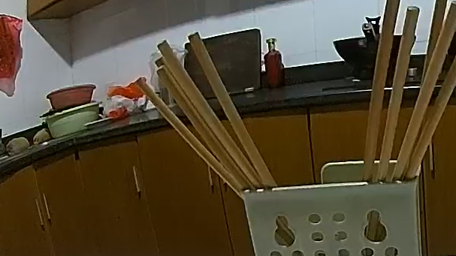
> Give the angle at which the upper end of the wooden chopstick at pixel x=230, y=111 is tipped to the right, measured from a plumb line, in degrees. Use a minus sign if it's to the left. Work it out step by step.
Ends: upper x=192, y=34; lower x=272, y=188
Axis, lower to upper (right, down, forward): x=-0.48, y=-0.84, z=-0.25
Up: x=-0.15, y=-0.98, z=-0.10
Result: -21
